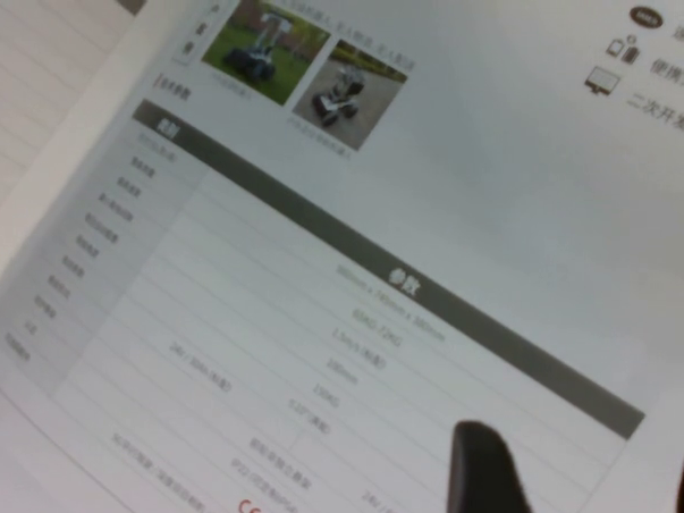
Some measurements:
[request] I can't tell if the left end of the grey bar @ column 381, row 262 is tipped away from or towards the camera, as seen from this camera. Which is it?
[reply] Away
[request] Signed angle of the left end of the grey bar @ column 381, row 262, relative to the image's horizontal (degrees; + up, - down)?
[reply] 33
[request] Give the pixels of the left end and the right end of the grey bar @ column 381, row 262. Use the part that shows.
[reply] column 140, row 104 and column 636, row 428
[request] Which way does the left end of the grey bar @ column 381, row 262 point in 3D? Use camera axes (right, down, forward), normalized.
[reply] [-0.79, -0.52, 0.33]
